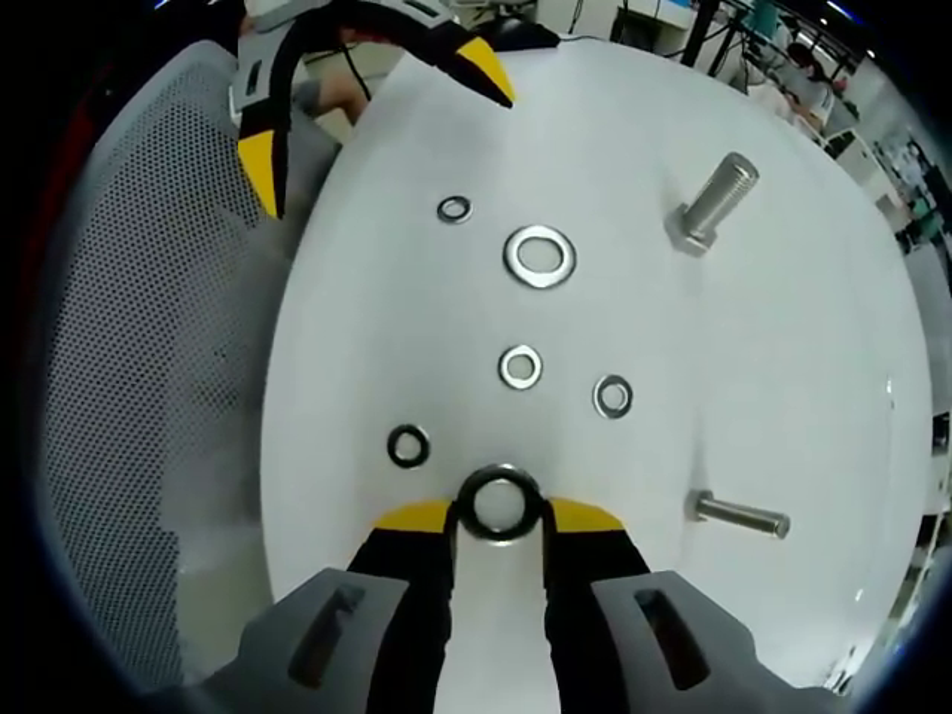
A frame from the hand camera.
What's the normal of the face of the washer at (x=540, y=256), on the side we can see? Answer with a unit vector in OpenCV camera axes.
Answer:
x=-0.05, y=-0.24, z=-0.97
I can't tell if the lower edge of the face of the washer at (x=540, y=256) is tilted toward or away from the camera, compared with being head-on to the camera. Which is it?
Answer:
Toward.
